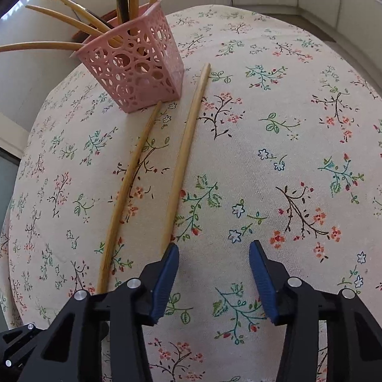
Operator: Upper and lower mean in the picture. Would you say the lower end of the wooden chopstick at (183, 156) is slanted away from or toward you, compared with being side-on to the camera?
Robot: toward
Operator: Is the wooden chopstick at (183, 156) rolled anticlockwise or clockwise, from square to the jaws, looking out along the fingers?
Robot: clockwise
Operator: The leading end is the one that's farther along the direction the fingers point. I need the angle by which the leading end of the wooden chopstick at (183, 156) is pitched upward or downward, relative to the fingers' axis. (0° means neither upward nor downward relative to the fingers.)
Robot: up by 61 degrees
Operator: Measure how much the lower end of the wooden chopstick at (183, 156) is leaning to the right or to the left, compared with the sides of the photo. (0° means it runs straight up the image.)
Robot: left by 13 degrees
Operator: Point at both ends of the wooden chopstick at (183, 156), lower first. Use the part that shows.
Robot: (165, 251) and (208, 63)
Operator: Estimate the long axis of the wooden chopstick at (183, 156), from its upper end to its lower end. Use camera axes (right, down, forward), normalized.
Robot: (-0.17, 0.95, -0.27)
